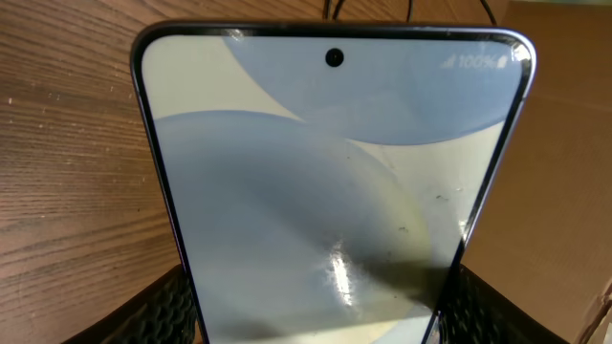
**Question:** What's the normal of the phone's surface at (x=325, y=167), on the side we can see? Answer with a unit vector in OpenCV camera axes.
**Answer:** (-0.01, 0.50, -0.87)

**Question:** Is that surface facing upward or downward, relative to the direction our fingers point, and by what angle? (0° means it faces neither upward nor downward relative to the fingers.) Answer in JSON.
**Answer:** {"direction": "down", "degrees": 4}

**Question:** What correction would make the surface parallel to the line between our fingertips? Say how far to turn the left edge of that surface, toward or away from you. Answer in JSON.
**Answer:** {"turn": "none", "degrees": 0}

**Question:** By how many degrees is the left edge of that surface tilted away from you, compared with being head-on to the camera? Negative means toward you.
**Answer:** -3

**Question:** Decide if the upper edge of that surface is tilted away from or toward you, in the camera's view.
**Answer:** toward

